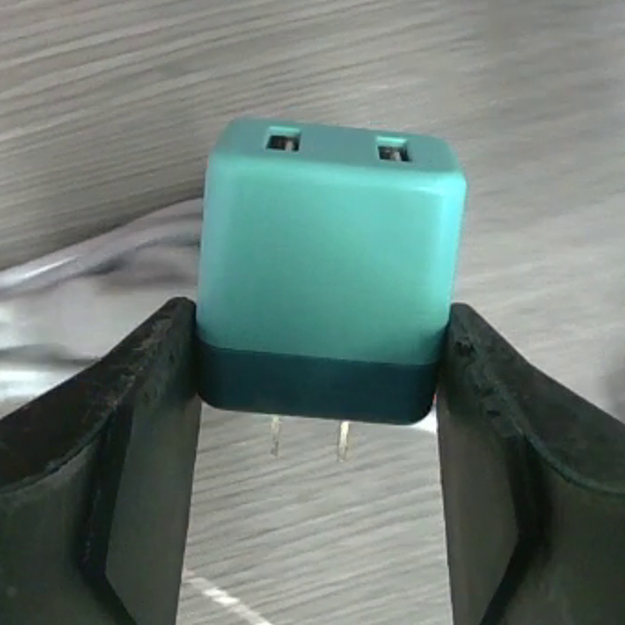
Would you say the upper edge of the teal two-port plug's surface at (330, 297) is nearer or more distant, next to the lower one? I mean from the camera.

Nearer.

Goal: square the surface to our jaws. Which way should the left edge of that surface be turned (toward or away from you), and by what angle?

0 deg.

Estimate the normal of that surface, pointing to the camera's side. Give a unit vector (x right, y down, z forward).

[-0.02, 0.44, -0.90]

